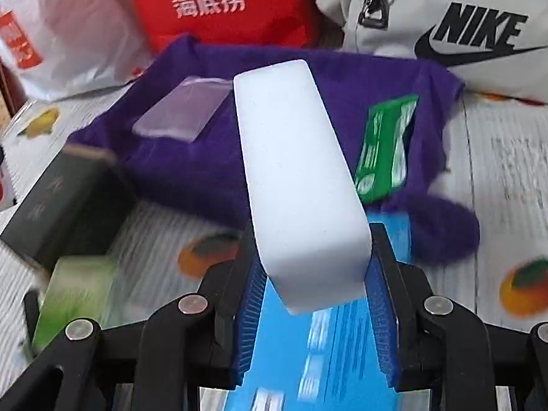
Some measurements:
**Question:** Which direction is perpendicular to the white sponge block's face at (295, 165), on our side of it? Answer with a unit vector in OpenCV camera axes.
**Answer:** x=-0.23, y=-0.49, z=-0.84

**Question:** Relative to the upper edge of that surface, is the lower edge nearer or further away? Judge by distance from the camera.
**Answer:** nearer

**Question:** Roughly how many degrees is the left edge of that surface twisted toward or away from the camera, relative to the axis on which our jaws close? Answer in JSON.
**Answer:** {"direction": "away", "degrees": 9}

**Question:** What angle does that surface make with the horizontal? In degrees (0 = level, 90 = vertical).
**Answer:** 7°

